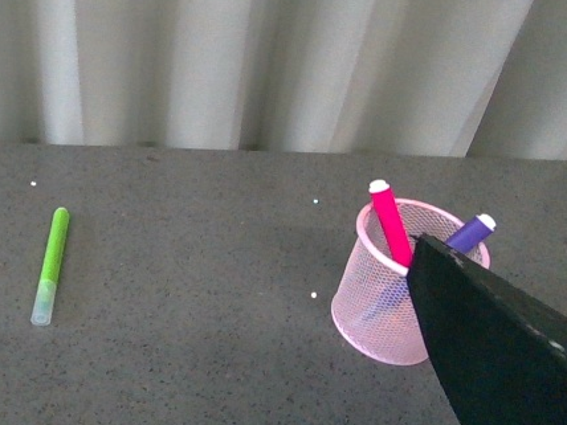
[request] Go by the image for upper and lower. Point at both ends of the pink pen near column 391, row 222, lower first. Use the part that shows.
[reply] column 406, row 266 and column 376, row 180
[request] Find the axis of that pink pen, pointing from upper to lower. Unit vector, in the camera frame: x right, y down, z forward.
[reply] (0.32, 0.90, 0.29)
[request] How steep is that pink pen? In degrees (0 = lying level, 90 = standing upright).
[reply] 55°
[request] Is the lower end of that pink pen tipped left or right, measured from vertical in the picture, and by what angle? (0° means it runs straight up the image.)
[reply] right by 19°
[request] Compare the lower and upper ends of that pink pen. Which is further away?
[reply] the lower end
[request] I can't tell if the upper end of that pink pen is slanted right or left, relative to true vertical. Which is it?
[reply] left
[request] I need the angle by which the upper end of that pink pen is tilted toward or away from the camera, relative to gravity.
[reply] away from the camera by 8°
